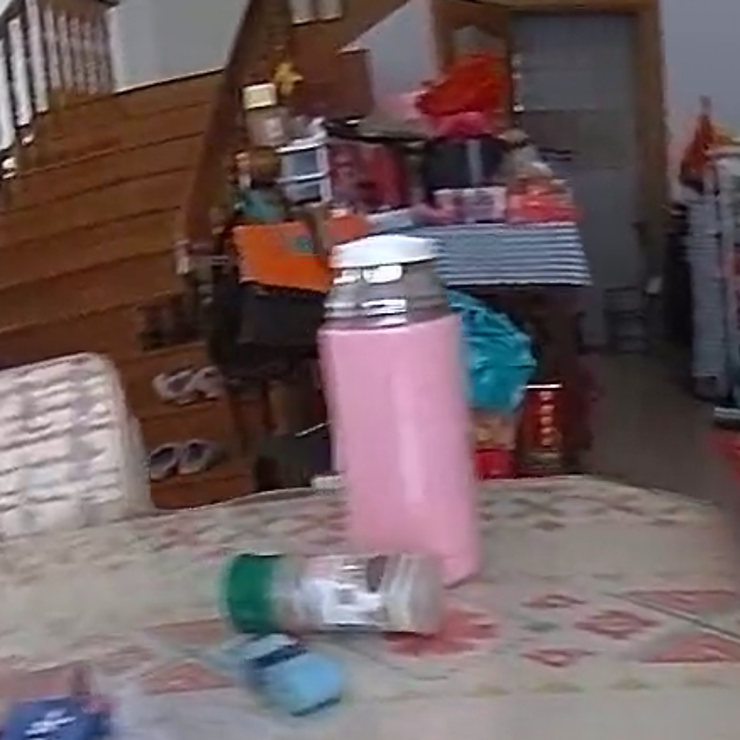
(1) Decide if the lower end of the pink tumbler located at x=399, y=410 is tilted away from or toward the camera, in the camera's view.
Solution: Away from the camera
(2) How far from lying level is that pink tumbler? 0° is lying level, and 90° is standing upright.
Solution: 86°
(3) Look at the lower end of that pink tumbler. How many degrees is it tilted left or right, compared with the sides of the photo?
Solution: Right by 8°
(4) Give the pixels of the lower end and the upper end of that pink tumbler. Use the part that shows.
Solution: x=423, y=587 and x=375, y=235
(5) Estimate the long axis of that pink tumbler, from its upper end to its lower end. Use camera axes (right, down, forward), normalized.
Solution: [0.14, 0.98, 0.11]
